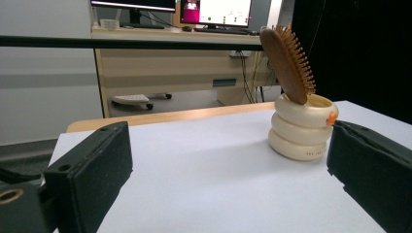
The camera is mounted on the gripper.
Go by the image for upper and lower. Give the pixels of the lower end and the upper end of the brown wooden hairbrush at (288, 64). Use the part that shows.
(306, 103) and (270, 26)
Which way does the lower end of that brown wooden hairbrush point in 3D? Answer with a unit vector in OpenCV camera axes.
x=0.52, y=0.81, z=0.27
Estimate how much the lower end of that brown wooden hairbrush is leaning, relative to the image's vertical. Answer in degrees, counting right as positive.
25
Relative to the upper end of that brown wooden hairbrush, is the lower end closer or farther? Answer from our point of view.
Farther.
